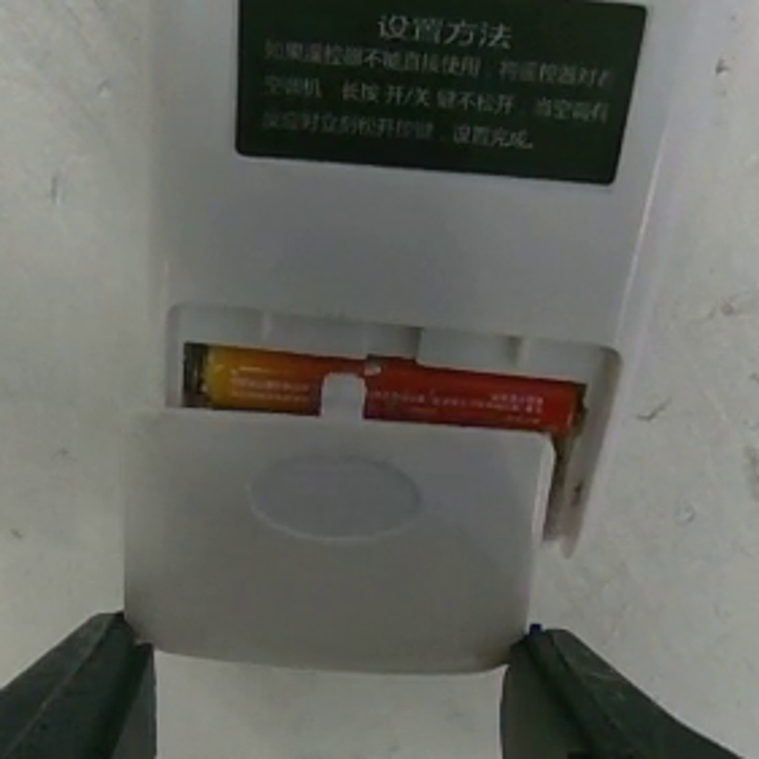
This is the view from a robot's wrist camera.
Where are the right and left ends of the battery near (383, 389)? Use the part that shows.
(582, 406) and (186, 373)

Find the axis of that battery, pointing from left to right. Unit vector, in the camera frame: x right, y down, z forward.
x=0.99, y=0.08, z=0.09

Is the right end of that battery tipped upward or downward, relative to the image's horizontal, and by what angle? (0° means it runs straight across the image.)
Down by 5 deg.

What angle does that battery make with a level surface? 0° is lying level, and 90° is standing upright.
3 deg.

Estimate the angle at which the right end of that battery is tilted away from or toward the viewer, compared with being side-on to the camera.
Away by 6 deg.

